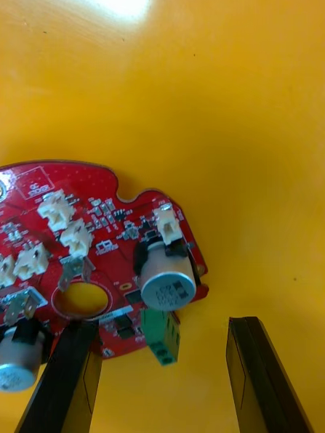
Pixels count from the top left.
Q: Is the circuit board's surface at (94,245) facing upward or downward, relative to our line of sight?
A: Down
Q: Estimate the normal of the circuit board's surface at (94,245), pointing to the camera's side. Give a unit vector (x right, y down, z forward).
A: (0.10, 0.54, -0.84)
